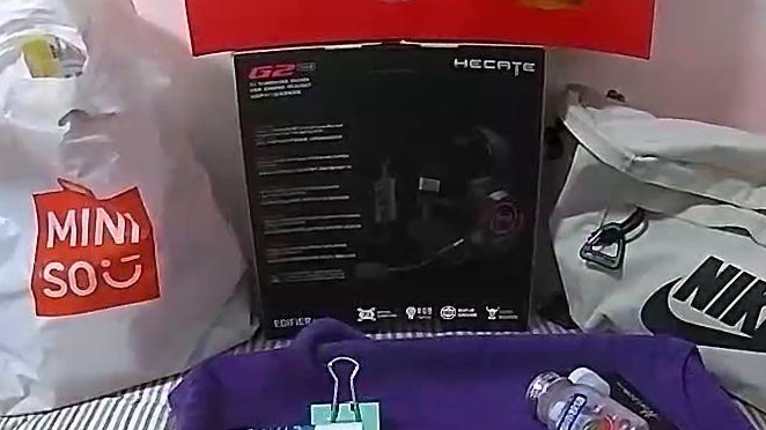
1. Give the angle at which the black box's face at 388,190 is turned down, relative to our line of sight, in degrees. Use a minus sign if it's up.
14
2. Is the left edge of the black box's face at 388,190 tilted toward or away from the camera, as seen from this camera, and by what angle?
3° toward
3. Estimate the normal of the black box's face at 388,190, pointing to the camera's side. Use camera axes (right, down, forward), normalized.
[0.04, 0.28, -0.96]
